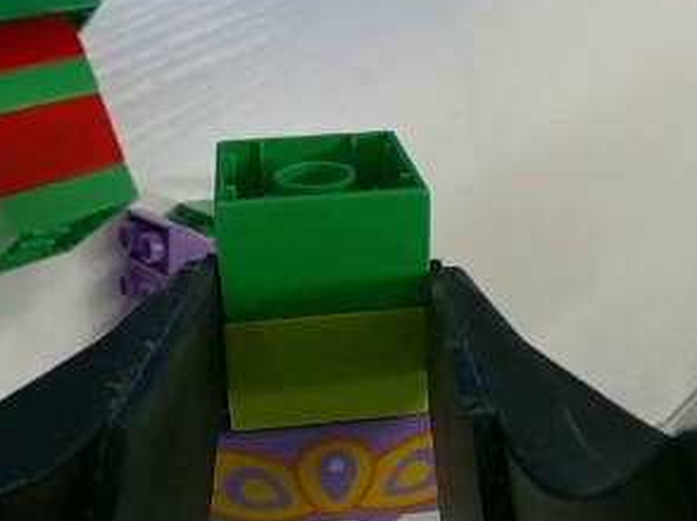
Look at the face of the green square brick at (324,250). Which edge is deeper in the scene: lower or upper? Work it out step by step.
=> Normal (right, down, forward): [0.10, 0.36, -0.93]
Result: The lower edge
